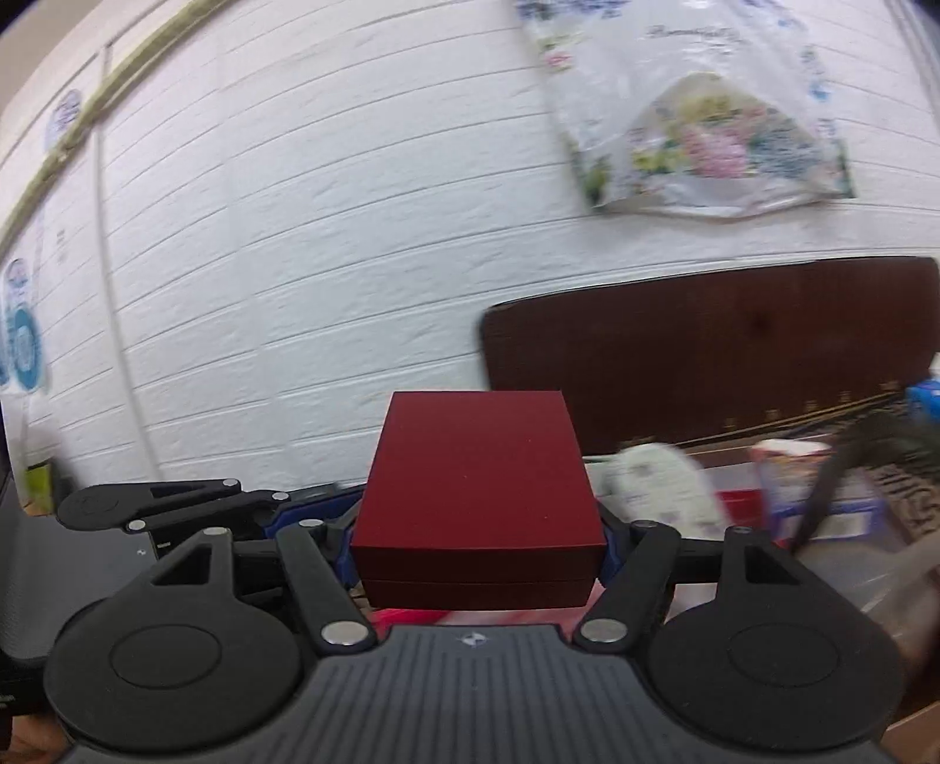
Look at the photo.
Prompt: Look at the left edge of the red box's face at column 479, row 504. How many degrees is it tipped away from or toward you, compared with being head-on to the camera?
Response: 2 degrees away.

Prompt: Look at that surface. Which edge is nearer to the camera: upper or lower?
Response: Lower.

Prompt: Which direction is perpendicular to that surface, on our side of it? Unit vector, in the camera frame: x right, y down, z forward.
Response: (-0.04, -0.85, -0.52)

